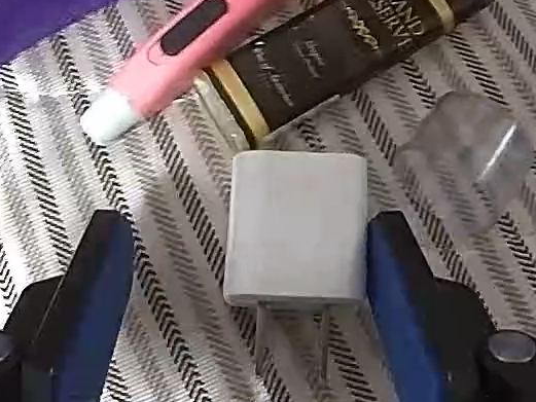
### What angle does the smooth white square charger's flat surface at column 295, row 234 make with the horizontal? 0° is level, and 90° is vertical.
9°

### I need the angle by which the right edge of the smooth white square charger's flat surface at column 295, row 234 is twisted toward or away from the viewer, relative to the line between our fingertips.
toward by 8°

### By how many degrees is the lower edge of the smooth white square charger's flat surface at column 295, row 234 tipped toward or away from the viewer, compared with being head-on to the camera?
toward by 6°

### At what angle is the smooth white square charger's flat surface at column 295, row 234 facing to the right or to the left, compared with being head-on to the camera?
left by 2°

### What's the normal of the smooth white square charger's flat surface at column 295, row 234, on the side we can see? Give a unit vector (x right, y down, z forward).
[-0.09, -0.15, -0.98]

